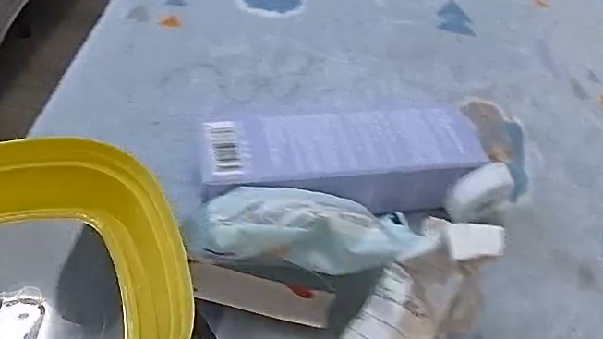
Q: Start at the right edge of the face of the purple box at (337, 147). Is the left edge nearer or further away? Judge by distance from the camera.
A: nearer
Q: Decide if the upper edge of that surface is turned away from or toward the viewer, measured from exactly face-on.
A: away from the viewer
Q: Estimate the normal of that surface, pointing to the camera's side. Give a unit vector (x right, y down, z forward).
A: x=0.15, y=-0.68, z=-0.72
